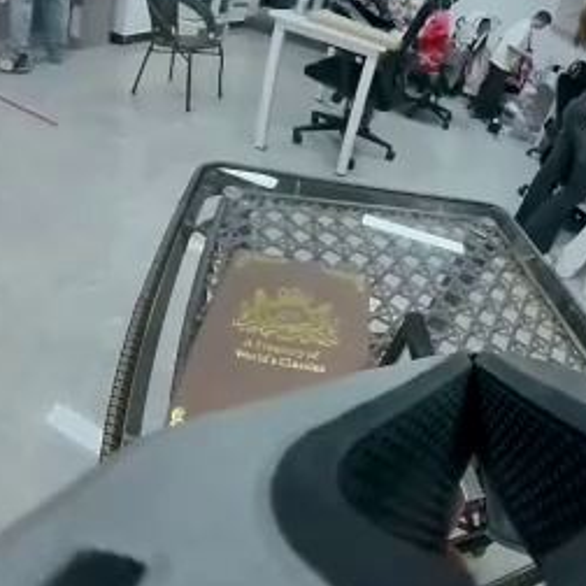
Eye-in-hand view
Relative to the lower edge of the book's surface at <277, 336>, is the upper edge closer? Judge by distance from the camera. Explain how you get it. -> Normal (right, down, forward): (0.09, -0.66, -0.75)
Result: No.
